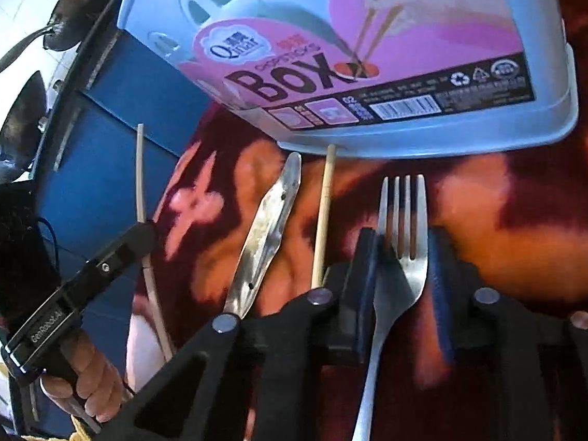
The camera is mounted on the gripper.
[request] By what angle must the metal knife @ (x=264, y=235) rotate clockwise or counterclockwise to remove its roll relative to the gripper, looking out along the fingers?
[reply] turn it 25 degrees counterclockwise
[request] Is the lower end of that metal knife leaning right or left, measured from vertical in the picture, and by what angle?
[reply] 23 degrees left
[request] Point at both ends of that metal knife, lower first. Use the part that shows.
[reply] (x=233, y=316) and (x=300, y=154)
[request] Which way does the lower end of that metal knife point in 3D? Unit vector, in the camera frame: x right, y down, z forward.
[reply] x=-0.41, y=0.91, z=0.04
